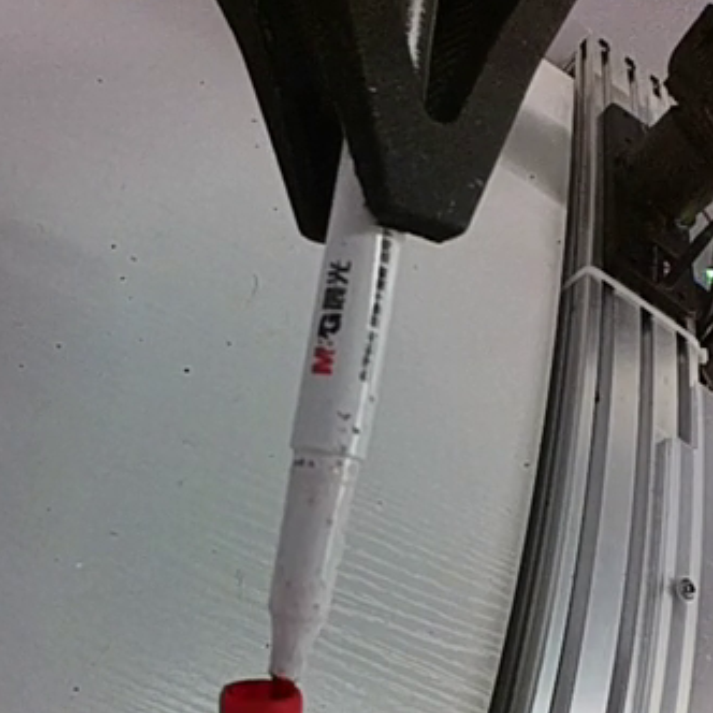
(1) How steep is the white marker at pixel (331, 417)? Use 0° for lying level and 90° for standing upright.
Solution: 26 deg
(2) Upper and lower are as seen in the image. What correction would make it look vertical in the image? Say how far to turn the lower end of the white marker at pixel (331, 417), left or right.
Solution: Turn it 10 deg right
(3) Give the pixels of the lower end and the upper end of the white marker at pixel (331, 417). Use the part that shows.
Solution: (285, 677) and (374, 155)
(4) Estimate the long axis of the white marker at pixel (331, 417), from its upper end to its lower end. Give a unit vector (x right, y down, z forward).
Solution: (-0.16, 0.97, -0.17)
